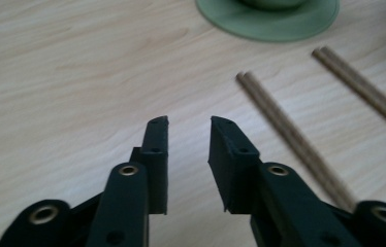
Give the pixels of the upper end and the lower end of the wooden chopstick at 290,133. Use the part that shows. 239,73 and 354,210
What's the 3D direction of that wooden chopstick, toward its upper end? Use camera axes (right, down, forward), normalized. [-0.47, -0.77, 0.43]
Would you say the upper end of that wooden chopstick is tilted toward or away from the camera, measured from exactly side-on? Away from the camera
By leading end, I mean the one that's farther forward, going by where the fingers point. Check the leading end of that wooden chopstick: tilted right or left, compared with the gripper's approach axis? Left
